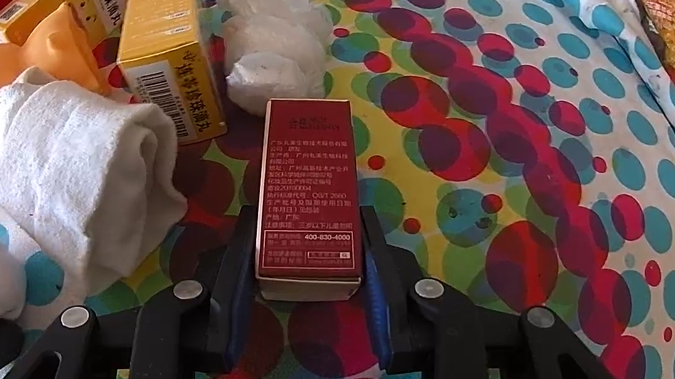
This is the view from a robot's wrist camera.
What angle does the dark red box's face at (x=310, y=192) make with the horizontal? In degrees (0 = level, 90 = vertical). 3°
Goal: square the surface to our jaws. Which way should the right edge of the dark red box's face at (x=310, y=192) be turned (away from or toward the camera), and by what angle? turn it toward the camera by 1°
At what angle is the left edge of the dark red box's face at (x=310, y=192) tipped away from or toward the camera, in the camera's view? toward the camera by 2°
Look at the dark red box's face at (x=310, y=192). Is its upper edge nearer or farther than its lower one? farther
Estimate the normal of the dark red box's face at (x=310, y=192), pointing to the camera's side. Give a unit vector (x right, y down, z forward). [0.09, -0.46, -0.88]
